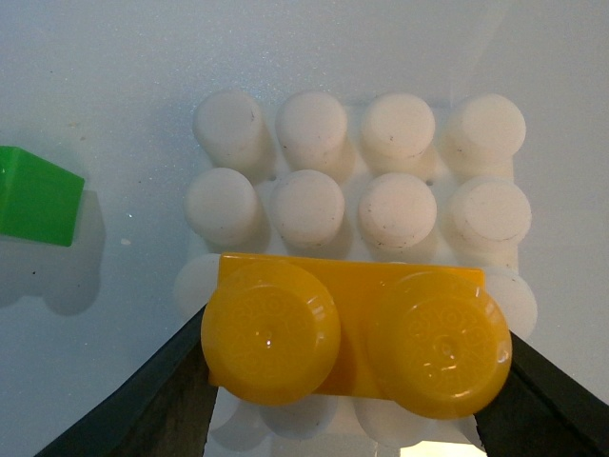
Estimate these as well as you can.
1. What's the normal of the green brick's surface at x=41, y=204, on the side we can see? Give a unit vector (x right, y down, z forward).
(0.99, 0.12, -0.05)
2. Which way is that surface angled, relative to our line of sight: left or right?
right
